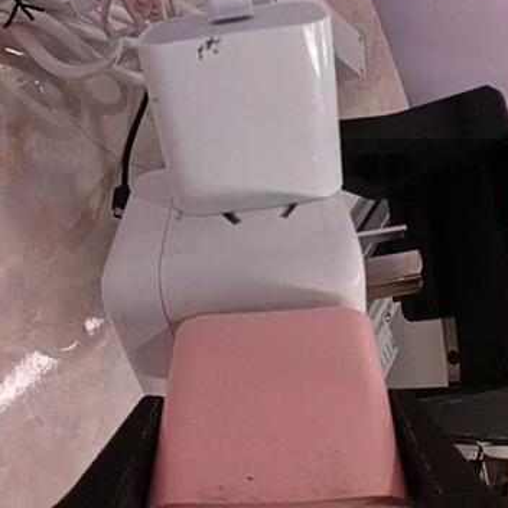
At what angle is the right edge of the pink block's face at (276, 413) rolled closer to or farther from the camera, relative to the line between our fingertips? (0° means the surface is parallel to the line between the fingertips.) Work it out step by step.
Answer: Normal (right, down, forward): [-0.11, -0.78, -0.62]
Line between the fingertips: [1.00, -0.02, -0.03]
Result: closer to the camera by 4 degrees
